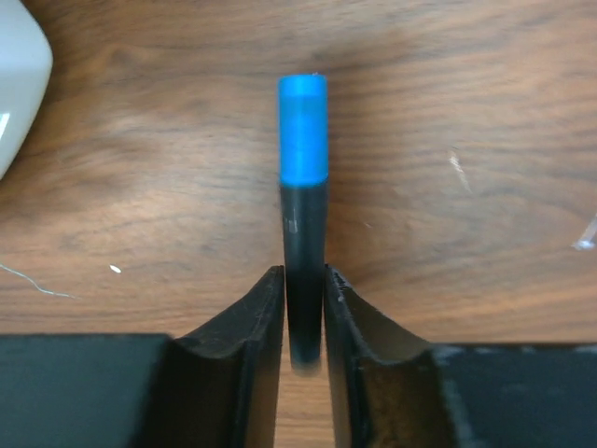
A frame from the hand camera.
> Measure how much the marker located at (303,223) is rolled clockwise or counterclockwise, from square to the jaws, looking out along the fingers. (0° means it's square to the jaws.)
0 degrees
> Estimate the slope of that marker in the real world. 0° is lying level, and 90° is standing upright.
2 degrees
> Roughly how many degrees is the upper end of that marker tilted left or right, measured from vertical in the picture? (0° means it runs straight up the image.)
0 degrees
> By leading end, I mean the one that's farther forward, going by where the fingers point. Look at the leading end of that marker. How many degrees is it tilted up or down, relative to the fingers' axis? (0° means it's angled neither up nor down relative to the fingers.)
67 degrees up
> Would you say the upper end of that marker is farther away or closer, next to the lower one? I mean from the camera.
closer
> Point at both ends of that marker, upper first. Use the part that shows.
(303,75) and (304,369)
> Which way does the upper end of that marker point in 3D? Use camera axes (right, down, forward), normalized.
x=-0.01, y=-0.90, z=-0.44
